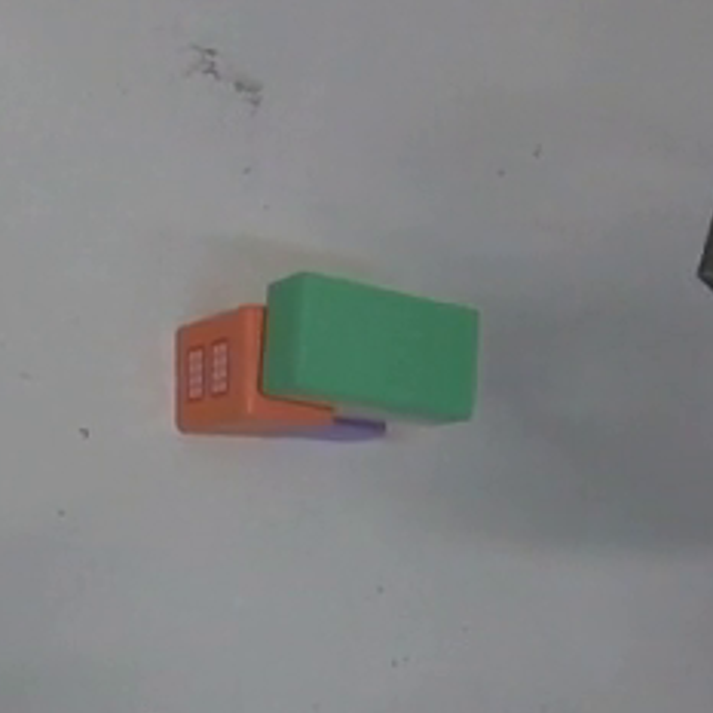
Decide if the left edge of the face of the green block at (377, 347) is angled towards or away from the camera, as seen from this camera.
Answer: towards
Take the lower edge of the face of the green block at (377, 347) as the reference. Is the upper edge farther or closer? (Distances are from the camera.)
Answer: farther
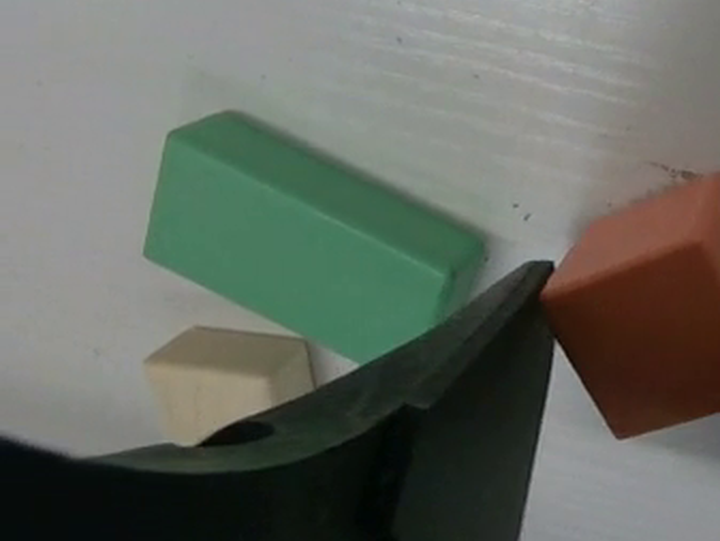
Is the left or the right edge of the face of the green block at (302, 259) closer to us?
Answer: right
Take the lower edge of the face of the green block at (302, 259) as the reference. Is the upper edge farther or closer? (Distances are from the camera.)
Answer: closer
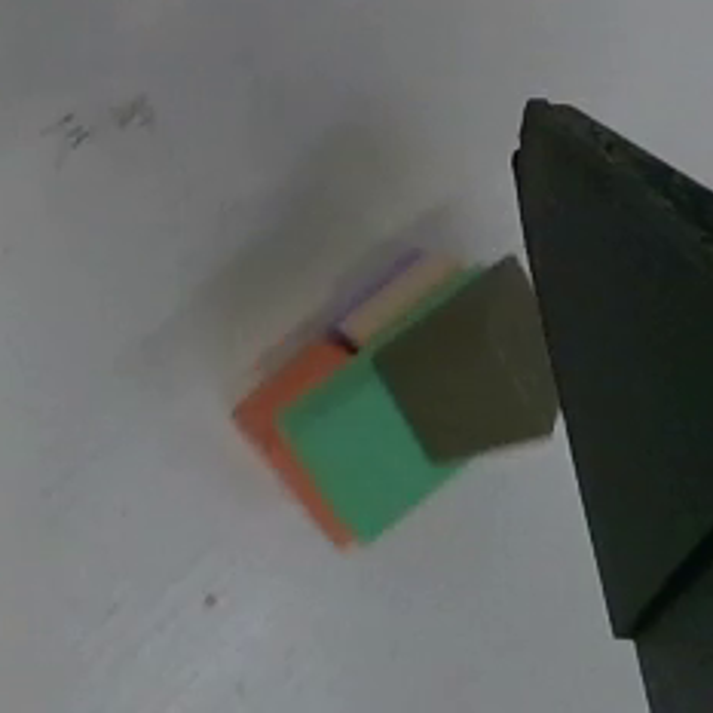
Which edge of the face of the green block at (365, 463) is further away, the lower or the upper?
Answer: lower
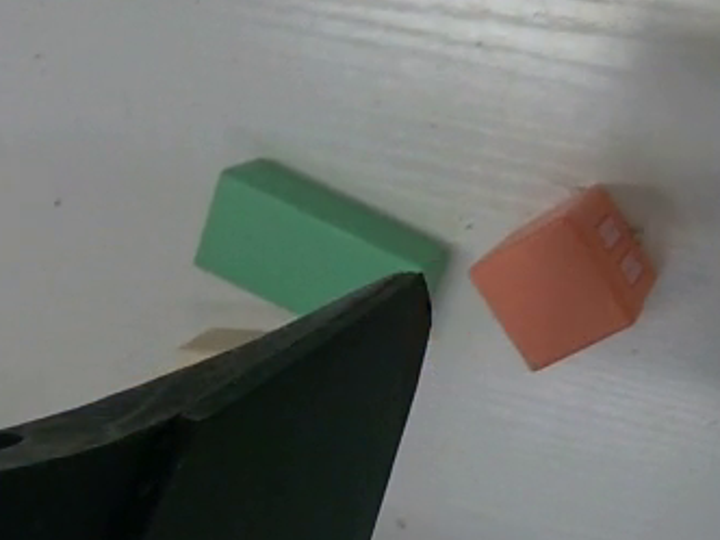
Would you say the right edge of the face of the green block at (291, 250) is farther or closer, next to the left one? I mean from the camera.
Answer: closer
